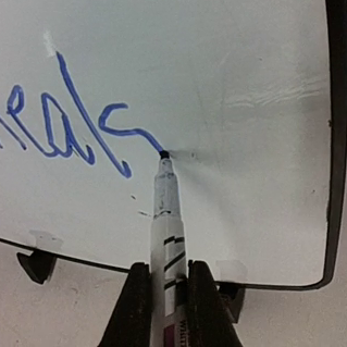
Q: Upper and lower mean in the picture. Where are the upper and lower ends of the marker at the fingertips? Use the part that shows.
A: (165, 150) and (171, 346)
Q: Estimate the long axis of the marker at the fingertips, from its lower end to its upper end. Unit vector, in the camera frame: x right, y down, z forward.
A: [-0.04, -0.63, 0.78]
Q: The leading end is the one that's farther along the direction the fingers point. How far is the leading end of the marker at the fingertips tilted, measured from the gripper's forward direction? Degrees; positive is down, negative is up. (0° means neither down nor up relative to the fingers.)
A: 1
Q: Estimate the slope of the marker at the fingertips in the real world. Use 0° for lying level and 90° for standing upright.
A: 25°
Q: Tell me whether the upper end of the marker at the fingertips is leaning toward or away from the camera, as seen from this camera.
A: Away from the camera
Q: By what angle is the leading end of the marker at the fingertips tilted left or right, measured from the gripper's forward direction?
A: Left by 2°
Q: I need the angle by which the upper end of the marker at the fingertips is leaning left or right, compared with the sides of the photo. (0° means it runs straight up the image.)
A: Left by 2°
